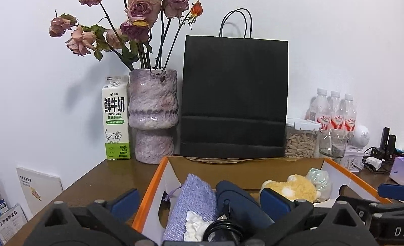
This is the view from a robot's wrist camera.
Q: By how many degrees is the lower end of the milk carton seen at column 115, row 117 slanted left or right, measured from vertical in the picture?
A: Right by 3°
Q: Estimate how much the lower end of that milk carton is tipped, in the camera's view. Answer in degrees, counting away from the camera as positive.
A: 6
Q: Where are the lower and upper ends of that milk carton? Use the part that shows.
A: column 119, row 159 and column 114, row 76
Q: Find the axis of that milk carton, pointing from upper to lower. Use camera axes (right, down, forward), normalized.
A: [-0.01, 0.99, 0.14]
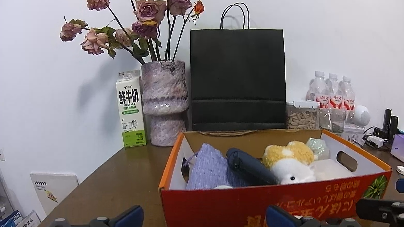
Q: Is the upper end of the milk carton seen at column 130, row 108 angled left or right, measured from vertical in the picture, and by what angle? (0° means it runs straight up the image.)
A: Left by 6°
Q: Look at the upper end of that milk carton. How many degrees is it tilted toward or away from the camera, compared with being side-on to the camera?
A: Toward the camera by 4°
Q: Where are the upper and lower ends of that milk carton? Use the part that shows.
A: column 128, row 70 and column 135, row 146
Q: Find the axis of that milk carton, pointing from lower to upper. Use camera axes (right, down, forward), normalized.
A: [-0.04, -0.99, -0.13]
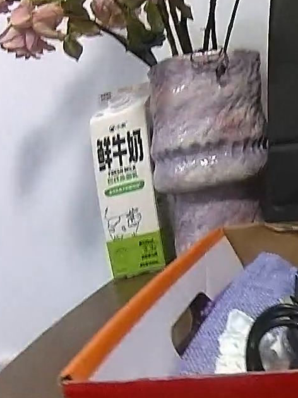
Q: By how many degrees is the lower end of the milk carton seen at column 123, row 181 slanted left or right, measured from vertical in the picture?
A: Right by 6°
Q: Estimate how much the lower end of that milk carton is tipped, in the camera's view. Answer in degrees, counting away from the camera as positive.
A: 2
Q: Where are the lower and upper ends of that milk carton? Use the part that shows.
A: column 137, row 274 and column 116, row 89
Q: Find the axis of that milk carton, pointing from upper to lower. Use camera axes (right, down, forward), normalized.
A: [0.17, 0.98, 0.08]
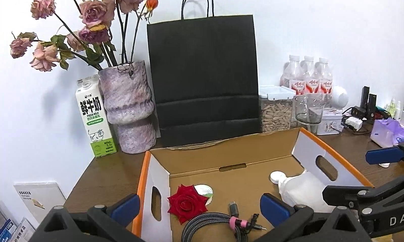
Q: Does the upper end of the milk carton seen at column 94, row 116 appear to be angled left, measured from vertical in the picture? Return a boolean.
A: True
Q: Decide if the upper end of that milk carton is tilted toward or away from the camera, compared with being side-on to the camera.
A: Toward the camera
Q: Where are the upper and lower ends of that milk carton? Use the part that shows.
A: column 85, row 77 and column 106, row 155
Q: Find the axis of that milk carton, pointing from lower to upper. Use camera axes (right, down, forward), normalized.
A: [-0.11, -0.94, -0.32]
